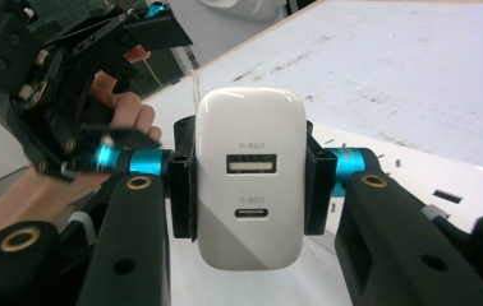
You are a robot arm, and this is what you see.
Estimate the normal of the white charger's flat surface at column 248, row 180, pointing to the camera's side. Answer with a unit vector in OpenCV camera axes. x=0.02, y=0.11, z=-0.99
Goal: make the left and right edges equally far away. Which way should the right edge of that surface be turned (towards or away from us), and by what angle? turn it 3° towards us
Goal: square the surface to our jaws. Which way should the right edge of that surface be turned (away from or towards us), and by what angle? turn it 4° away from us
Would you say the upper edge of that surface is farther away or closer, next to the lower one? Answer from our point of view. closer
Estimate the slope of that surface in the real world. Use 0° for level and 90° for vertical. 60°
